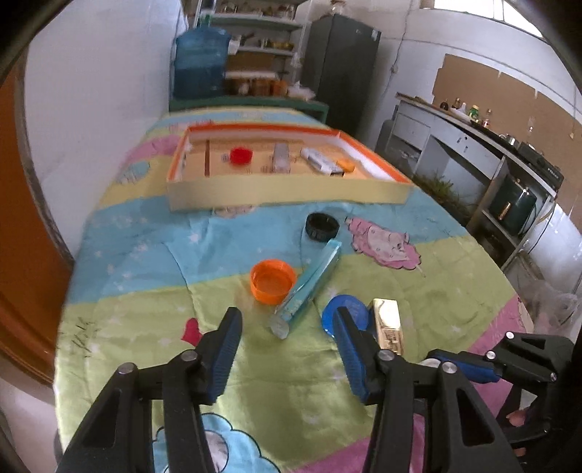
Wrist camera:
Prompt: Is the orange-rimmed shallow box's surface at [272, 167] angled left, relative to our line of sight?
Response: Nope.

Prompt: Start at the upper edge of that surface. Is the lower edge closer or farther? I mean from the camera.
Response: Closer.

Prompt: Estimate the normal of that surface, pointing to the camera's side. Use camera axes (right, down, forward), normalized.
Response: [0.13, -0.78, -0.61]

